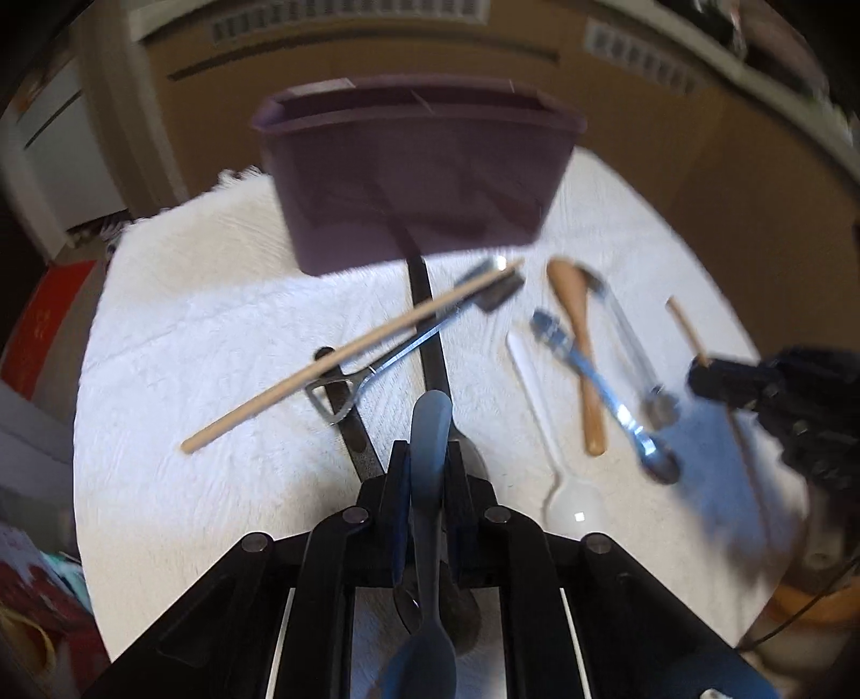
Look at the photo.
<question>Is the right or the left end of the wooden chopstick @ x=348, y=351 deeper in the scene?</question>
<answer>the right end</answer>
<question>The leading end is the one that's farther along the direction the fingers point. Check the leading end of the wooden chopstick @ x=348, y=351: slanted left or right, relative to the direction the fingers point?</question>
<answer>right</answer>
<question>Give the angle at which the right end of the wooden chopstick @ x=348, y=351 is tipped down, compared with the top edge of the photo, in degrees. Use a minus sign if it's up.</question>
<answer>-29</answer>
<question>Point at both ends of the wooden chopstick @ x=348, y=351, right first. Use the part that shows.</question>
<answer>x=523, y=261 and x=182, y=451</answer>
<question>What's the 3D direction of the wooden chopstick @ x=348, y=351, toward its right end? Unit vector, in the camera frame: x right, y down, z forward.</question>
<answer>x=0.82, y=-0.47, z=0.34</answer>
